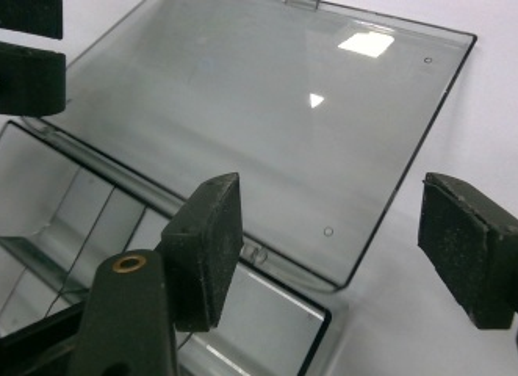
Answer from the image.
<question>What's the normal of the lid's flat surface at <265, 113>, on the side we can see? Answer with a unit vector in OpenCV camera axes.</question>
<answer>x=-0.43, y=-0.23, z=-0.87</answer>
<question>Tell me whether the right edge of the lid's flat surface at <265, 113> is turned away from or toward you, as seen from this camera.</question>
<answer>Toward.</answer>
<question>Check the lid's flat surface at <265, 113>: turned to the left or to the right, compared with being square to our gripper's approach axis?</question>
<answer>Left.</answer>
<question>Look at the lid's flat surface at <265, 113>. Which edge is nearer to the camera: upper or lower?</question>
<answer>Lower.</answer>
